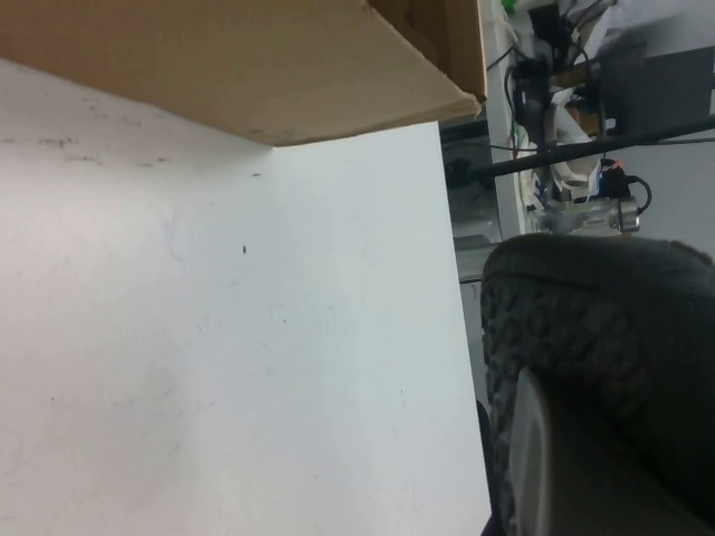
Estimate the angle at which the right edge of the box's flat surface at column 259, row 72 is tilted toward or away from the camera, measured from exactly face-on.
away by 5°
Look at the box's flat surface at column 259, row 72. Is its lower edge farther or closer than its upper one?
farther
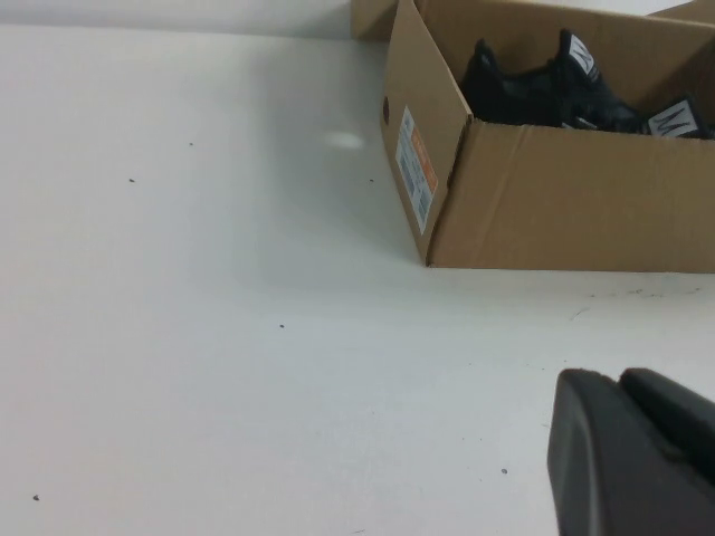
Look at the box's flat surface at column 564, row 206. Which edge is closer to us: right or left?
left
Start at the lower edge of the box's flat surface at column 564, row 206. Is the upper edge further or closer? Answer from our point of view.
closer
